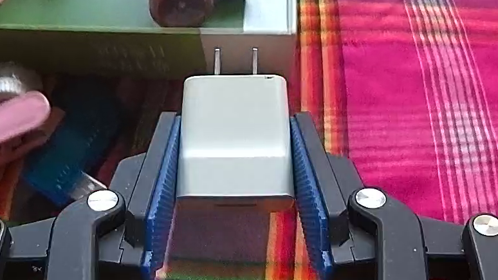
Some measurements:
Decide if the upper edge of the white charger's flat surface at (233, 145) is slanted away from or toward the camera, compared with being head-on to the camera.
away

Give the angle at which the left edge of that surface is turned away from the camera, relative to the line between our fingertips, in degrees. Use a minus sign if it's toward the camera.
0

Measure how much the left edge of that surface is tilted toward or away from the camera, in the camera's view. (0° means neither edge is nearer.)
0 degrees

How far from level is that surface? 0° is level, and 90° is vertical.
6 degrees

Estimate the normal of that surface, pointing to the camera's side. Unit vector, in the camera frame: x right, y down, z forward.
(0.04, -0.38, -0.93)

